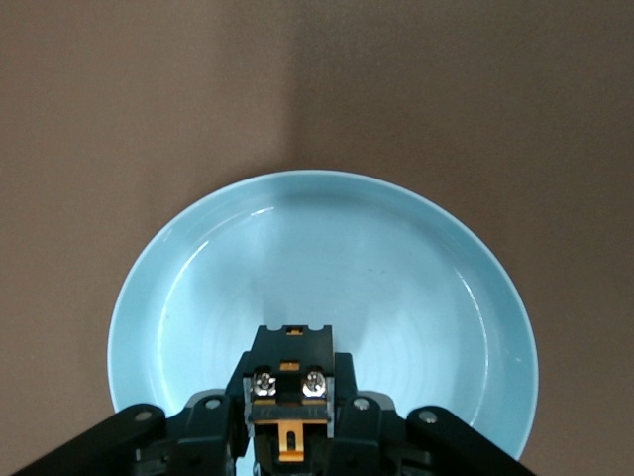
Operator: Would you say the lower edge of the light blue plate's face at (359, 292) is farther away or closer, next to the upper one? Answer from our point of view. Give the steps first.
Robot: Normal (right, down, forward): (-0.09, 0.22, -0.97)
Result: Farther away
